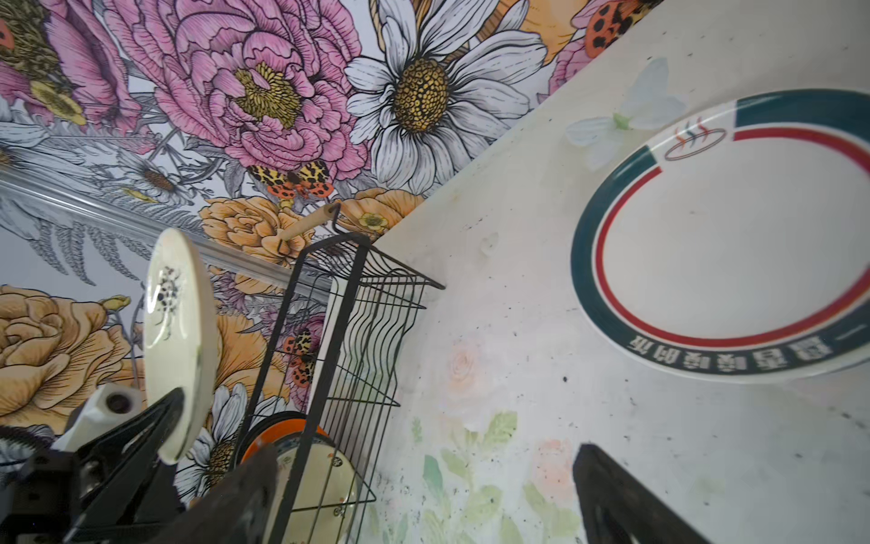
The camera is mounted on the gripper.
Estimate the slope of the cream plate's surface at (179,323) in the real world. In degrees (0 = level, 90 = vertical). 28 degrees.
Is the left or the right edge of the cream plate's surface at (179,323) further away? Left.
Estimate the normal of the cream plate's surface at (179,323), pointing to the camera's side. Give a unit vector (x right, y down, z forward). [-0.54, -0.01, -0.84]
